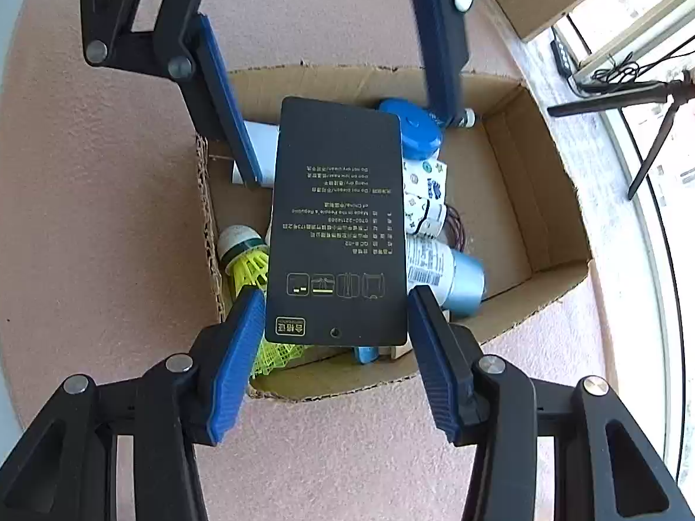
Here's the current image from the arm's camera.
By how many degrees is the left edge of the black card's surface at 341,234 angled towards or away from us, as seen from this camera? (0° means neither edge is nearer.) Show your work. Normal (right, down, forward): [0.11, -0.17, -0.98]
Result: 6 degrees towards.
